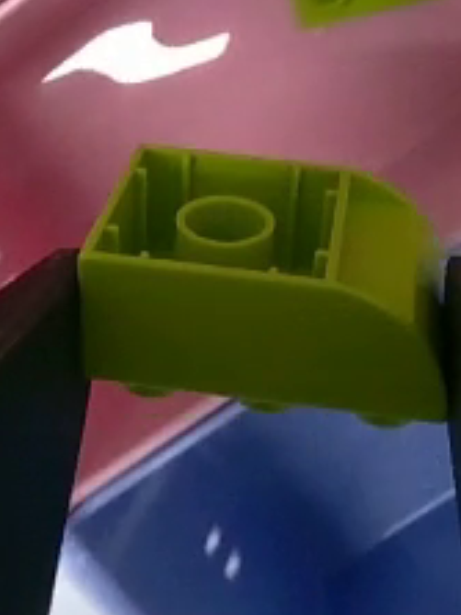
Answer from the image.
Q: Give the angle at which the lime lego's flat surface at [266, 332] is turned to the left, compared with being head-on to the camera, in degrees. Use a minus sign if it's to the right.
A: 12
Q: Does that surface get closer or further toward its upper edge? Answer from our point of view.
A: Closer
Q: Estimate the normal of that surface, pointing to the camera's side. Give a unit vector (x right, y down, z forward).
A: x=-0.19, y=0.57, z=-0.80
